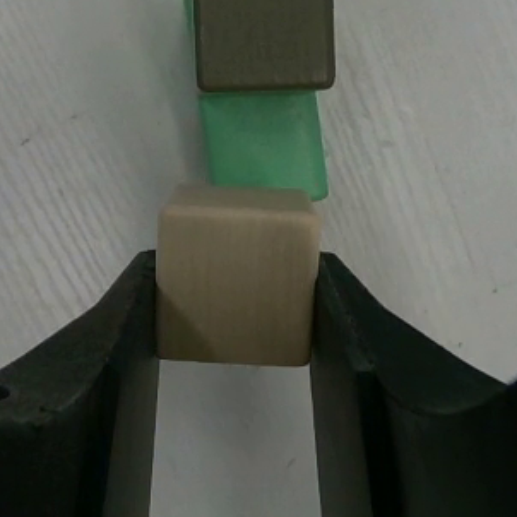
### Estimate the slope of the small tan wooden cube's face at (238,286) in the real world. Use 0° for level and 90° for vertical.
9°

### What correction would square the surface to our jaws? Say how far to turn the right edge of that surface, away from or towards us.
Turn it away from us by 2°

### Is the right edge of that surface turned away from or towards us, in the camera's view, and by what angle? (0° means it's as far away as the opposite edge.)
Towards by 3°

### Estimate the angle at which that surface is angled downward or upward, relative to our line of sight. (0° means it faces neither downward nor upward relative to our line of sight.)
Down by 19°

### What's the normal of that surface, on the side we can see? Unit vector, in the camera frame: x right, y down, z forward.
[-0.02, 0.28, -0.96]

